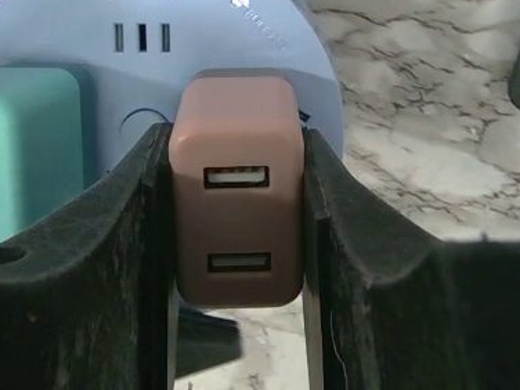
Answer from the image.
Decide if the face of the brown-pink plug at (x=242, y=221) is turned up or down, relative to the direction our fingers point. up
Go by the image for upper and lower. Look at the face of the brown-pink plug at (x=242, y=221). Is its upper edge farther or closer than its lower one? closer
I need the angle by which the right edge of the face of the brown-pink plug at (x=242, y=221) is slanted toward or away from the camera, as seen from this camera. 2° toward
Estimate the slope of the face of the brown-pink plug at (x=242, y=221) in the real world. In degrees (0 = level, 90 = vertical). 23°
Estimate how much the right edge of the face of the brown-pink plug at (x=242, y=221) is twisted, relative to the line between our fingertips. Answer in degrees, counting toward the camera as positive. 0
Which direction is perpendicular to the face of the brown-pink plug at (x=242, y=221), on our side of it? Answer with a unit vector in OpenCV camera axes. [-0.01, 0.33, -0.95]
